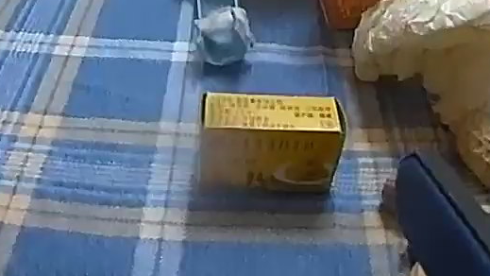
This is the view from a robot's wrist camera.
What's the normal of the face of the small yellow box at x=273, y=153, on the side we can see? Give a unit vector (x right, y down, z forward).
(0.00, 0.65, -0.76)
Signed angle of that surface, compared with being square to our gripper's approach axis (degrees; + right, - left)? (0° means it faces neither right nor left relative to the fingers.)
-7
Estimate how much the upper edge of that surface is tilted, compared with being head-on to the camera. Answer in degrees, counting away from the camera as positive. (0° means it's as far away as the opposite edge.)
-42
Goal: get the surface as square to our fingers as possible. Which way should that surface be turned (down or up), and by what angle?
Turn it up by 10°
